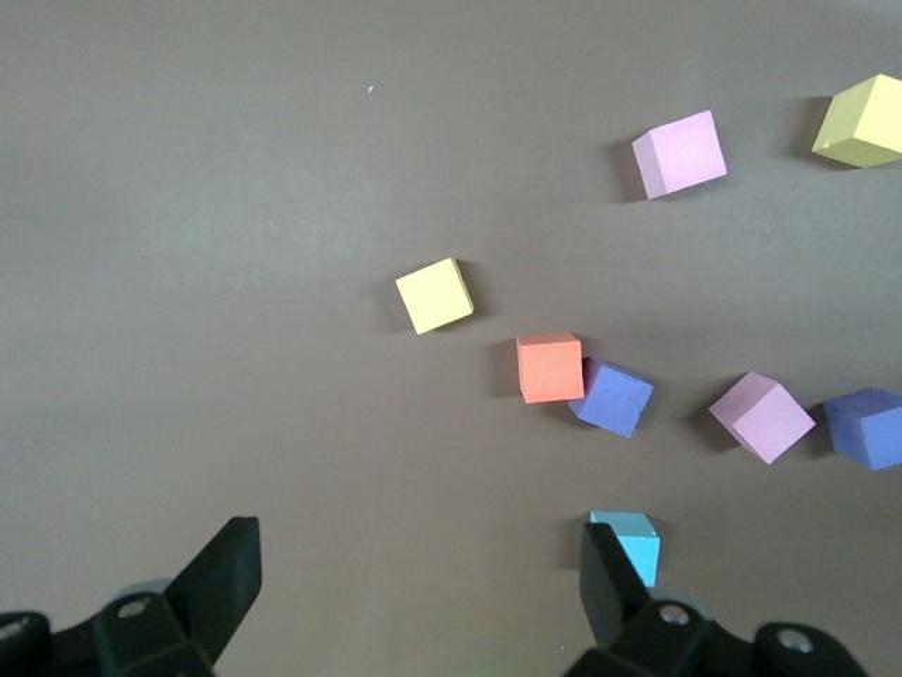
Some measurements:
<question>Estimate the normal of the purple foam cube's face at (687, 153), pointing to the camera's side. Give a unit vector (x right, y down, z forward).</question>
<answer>x=-0.03, y=0.15, z=-0.99</answer>
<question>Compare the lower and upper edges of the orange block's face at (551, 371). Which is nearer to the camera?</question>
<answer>upper</answer>
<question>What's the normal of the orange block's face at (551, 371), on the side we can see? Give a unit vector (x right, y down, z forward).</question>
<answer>x=-0.05, y=0.13, z=-0.99</answer>
